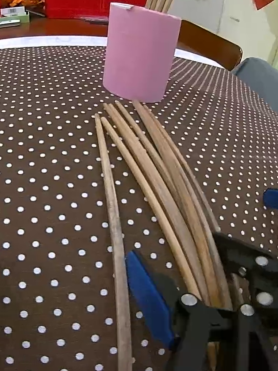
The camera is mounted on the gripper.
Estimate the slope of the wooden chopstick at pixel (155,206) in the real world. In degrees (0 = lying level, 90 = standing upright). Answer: 1 degree
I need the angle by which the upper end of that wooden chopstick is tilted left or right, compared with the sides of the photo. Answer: left by 28 degrees
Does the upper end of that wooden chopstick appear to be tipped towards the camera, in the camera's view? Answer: no
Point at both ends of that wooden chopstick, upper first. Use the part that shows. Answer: (102,117) and (197,300)
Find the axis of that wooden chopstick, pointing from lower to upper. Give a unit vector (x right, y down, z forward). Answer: x=-0.42, y=-0.75, z=0.51
